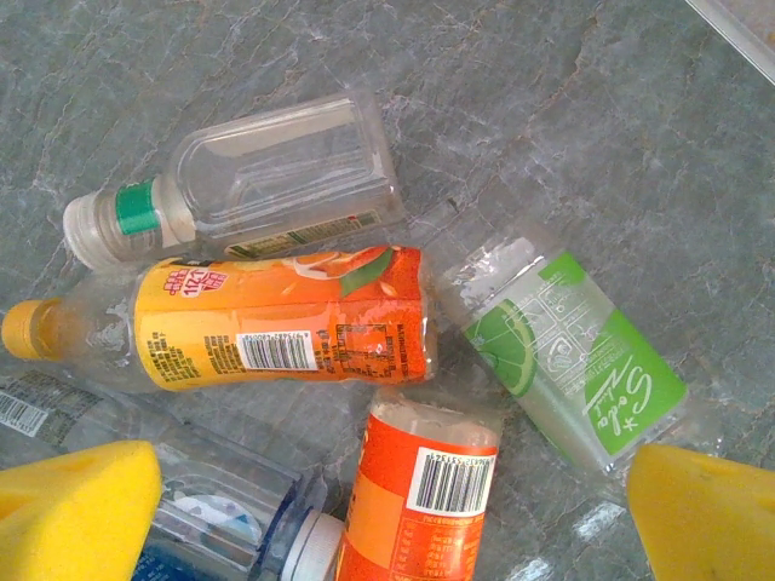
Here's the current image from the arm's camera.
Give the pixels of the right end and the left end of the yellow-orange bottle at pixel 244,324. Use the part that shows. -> 432,313 and 3,338
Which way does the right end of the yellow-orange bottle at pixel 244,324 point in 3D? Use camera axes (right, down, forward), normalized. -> x=0.99, y=-0.07, z=-0.14
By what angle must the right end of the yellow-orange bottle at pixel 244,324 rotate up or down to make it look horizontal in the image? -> Turn it 3° down.
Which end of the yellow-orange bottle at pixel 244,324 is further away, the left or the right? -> The left end.
